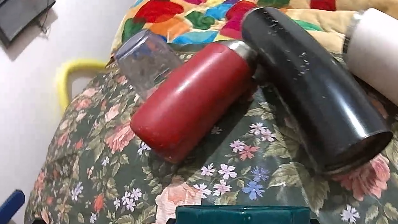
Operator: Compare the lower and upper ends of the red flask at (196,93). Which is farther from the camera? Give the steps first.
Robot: Ends: upper (247,44); lower (150,147)
Axis, lower to upper (right, down, forward): (0.64, -0.74, 0.23)
Result: upper
